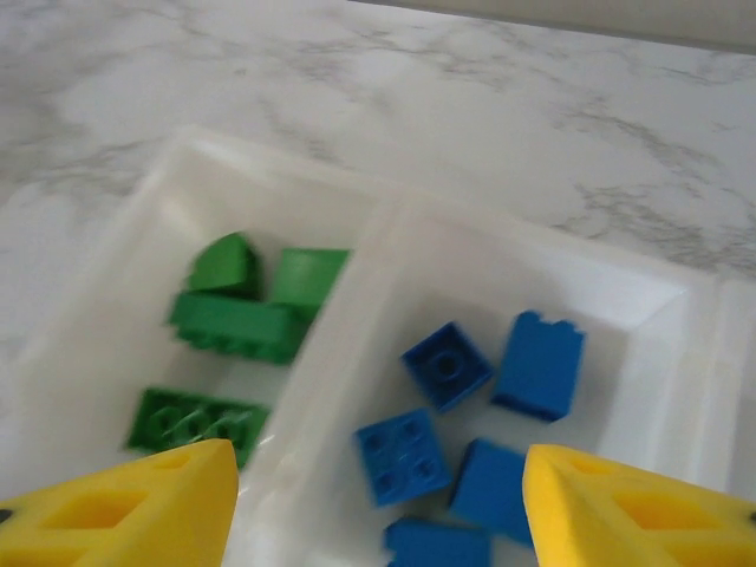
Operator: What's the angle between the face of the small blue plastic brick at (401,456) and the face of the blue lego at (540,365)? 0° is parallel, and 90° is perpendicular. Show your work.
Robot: Normal (right, down, forward): (-0.10, -0.37, -0.92)
Other normal: (-0.12, -0.42, -0.90)
Result: 3°
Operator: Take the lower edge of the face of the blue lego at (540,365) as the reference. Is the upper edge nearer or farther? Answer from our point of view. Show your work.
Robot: Normal (right, down, forward): (-0.12, -0.42, -0.90)
Result: farther
